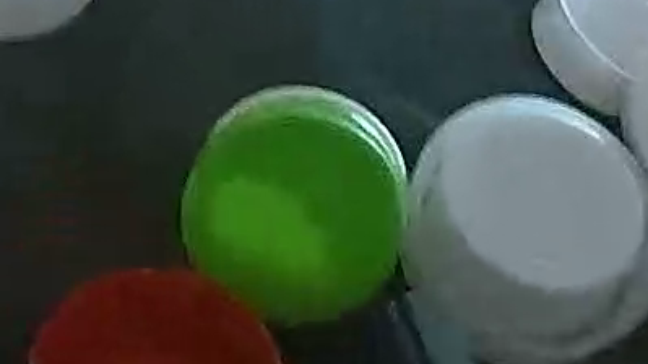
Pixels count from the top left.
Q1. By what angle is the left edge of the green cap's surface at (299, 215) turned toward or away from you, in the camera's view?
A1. 6 degrees toward me.

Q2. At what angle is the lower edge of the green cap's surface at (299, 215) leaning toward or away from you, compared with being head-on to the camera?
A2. 3 degrees away from me.

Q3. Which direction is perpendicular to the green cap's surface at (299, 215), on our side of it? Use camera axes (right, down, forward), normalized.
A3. x=0.13, y=0.01, z=-0.99

